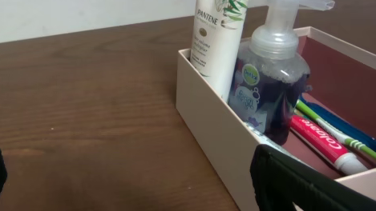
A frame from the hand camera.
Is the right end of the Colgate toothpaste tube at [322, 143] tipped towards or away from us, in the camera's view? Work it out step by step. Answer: Ends: right [360, 174]; left [291, 117]
Axis, left to right (right, down, forward): (0.41, 0.60, -0.69)
Result: towards us
